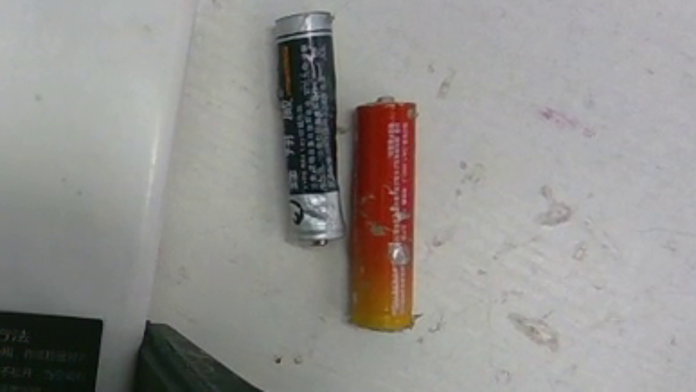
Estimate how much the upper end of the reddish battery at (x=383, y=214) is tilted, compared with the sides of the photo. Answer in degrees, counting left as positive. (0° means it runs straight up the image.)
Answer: 0
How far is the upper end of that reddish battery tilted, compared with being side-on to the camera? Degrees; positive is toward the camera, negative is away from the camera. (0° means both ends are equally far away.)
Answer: 5
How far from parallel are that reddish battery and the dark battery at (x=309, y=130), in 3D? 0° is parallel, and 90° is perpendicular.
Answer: 2°
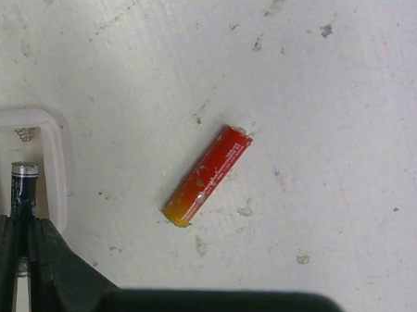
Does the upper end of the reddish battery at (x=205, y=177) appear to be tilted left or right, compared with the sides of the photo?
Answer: right
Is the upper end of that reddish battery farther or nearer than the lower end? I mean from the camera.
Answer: nearer
